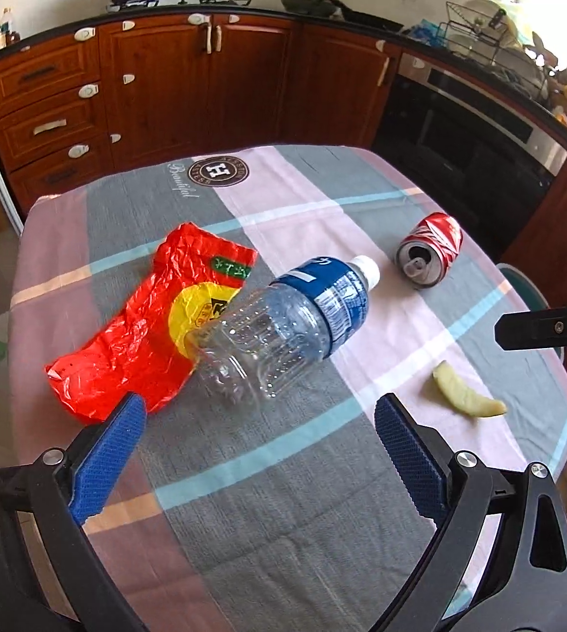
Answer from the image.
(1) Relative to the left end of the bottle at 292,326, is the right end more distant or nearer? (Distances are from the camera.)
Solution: More distant.
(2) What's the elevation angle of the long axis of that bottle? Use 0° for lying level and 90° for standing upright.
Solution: 2 degrees.
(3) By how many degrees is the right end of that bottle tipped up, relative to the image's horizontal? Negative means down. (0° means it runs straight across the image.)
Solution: 37
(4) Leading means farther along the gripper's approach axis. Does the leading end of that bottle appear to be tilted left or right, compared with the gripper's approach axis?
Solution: Right.
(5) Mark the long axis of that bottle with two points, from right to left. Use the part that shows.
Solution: 375,262 and 207,388
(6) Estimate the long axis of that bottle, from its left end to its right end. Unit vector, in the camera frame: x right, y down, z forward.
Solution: (0.72, -0.52, 0.46)
